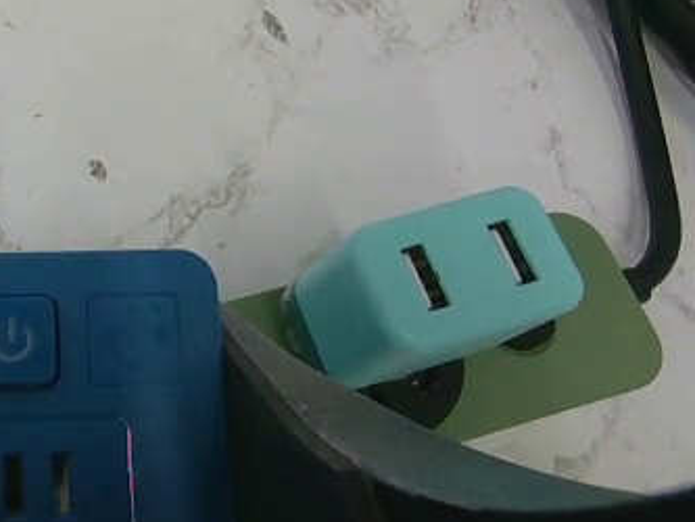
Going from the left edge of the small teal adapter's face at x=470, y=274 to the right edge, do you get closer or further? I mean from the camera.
Further.
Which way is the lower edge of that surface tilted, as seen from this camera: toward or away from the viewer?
Toward.
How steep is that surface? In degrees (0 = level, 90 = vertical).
3 degrees.
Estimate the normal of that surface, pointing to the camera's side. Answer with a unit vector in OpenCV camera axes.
x=0.31, y=-0.33, z=-0.89
